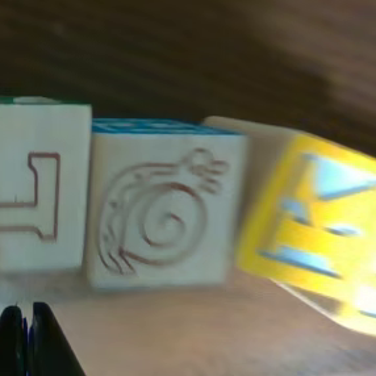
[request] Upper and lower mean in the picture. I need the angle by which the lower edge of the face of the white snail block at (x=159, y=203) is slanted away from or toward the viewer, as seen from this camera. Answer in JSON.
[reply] {"direction": "away", "degrees": 16}
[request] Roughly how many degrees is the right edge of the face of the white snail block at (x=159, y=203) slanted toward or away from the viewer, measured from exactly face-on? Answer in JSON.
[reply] {"direction": "away", "degrees": 24}
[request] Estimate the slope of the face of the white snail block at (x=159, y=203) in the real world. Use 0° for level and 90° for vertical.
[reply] 2 degrees
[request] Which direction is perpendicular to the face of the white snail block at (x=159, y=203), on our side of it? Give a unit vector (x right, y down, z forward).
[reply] [0.45, 0.22, -0.86]
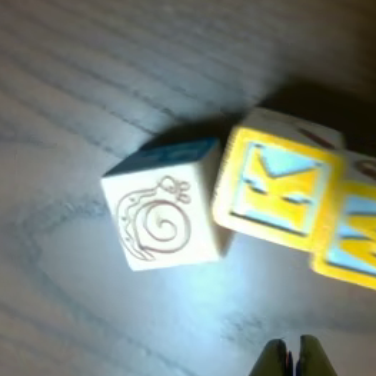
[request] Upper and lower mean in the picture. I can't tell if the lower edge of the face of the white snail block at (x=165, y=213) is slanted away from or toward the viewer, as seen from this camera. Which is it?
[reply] away
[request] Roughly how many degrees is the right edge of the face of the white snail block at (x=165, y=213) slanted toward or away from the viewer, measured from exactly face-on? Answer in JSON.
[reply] {"direction": "toward", "degrees": 22}
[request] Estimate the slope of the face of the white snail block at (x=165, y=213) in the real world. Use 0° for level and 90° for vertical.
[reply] 3 degrees
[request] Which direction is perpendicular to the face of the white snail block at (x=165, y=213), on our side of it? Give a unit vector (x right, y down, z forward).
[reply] [-0.31, 0.30, -0.90]
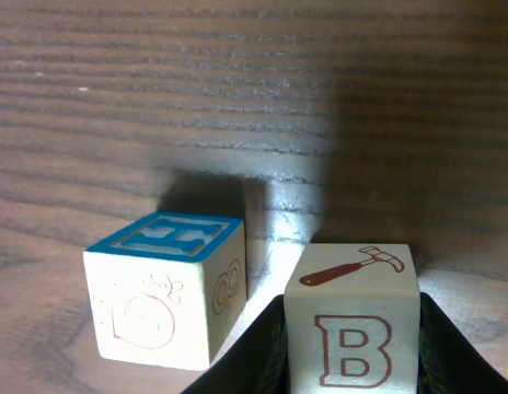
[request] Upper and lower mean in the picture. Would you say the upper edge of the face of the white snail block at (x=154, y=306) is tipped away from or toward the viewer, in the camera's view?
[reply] toward
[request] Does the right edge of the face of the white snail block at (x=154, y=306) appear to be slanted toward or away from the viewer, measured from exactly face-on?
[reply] toward
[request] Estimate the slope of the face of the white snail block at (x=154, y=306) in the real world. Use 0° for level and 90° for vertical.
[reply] 3 degrees
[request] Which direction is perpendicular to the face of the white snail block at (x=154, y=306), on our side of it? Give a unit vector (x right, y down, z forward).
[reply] [-0.34, 0.22, -0.91]
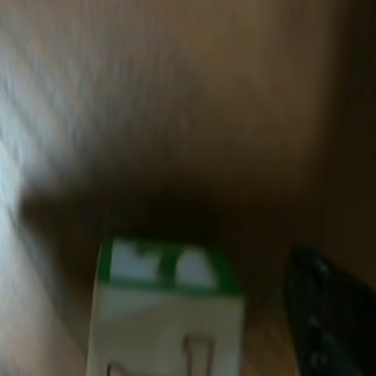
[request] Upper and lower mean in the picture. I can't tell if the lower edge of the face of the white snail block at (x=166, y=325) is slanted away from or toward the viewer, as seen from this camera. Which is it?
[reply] away
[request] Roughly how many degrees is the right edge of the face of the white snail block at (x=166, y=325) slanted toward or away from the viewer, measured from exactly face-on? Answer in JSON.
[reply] {"direction": "away", "degrees": 4}
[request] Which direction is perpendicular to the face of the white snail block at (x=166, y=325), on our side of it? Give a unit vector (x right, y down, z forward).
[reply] [0.12, 0.17, -0.98]
